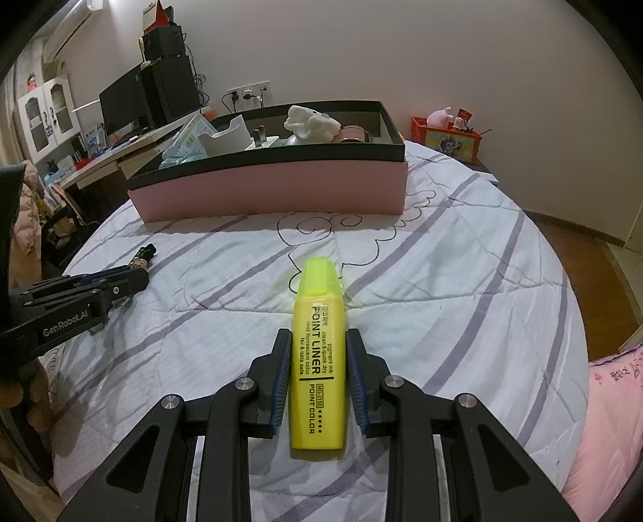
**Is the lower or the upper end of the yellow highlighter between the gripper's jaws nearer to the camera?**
The lower end

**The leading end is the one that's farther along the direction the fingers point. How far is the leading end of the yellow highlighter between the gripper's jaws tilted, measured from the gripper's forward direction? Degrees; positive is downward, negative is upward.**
-39

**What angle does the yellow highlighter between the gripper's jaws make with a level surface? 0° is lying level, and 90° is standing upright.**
6°

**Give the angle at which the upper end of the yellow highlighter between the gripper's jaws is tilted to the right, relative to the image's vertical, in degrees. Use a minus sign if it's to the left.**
1

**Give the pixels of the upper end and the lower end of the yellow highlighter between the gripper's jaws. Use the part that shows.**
(318, 257) and (315, 449)

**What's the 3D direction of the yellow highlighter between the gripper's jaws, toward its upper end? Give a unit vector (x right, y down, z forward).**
(0.01, -0.77, 0.64)

